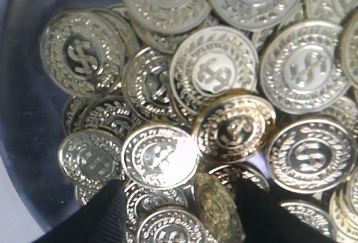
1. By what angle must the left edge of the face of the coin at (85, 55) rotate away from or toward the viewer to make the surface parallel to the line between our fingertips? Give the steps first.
Normal (right, down, forward): (-0.10, 0.30, -0.95)
Line between the fingertips: (1.00, 0.02, 0.02)
Result: Turn it toward the viewer by 7 deg.
